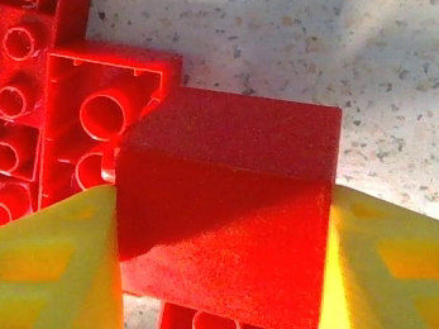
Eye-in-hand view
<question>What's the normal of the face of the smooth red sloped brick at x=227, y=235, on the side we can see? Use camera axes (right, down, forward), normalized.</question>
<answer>[-0.21, 0.44, -0.87]</answer>
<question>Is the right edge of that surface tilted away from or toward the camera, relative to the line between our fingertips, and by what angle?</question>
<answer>toward by 12°</answer>
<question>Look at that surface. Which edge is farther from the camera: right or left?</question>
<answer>left</answer>
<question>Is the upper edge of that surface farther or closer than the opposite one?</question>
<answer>closer</answer>
